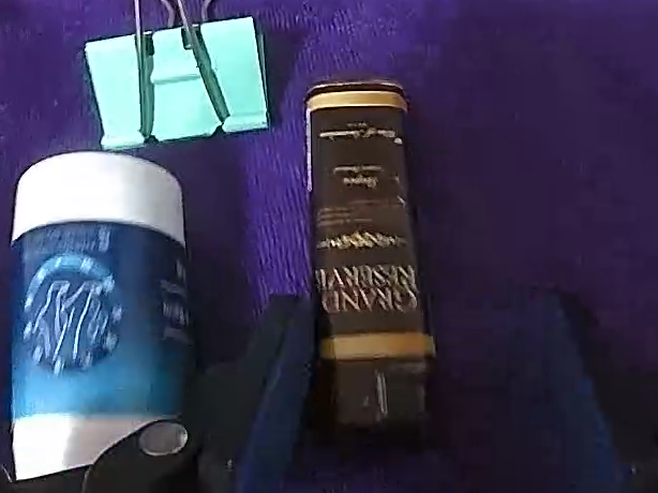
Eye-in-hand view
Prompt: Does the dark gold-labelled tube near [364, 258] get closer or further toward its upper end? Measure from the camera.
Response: further

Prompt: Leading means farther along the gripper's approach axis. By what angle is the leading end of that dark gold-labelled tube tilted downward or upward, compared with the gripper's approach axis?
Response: up by 46°

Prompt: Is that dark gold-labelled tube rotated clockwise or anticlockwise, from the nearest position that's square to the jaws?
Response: anticlockwise

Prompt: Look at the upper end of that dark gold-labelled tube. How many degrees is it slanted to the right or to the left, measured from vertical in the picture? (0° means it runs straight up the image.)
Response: left by 6°

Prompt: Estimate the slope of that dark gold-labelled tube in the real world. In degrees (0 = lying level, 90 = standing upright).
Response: 0°

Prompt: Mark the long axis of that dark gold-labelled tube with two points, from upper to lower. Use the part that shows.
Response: [348, 81] and [384, 433]

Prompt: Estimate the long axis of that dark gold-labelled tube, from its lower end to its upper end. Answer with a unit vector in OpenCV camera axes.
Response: x=-0.07, y=-0.94, z=0.35

